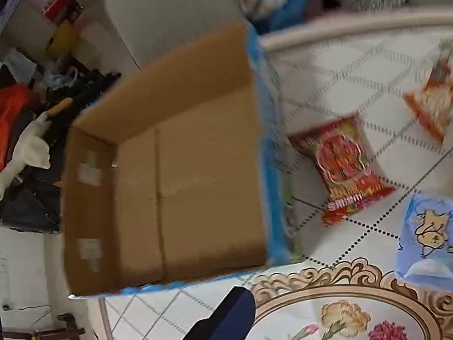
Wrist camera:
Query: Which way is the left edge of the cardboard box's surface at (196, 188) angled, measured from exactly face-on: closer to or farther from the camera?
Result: farther
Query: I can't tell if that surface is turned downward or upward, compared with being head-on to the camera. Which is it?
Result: up
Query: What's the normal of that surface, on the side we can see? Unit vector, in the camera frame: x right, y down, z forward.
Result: [-0.49, -0.27, -0.83]
